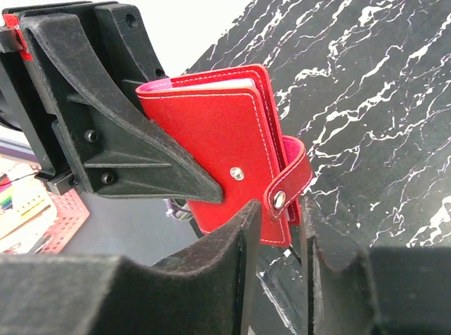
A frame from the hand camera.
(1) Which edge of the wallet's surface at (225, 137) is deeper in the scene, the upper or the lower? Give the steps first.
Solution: Normal (right, down, forward): (-0.47, 0.55, -0.69)
Result: Lower.
